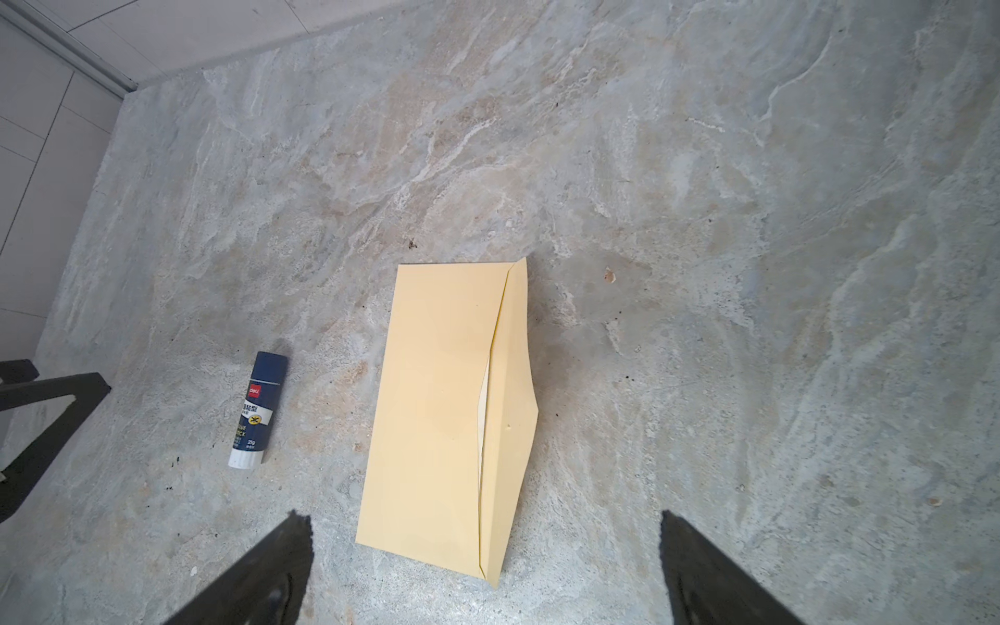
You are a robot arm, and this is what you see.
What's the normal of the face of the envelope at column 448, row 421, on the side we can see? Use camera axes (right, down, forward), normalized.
x=-0.27, y=-0.28, z=-0.92

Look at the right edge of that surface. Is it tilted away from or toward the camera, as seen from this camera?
toward

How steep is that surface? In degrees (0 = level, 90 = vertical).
1°

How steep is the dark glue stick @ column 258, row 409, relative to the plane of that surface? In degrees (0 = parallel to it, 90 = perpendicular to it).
0°

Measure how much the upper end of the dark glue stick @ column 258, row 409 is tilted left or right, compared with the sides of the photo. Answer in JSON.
{"direction": "right", "degrees": 14}

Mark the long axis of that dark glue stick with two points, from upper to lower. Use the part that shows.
column 272, row 353 and column 244, row 468

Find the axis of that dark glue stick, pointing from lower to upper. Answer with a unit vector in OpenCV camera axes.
x=0.14, y=-0.96, z=0.24

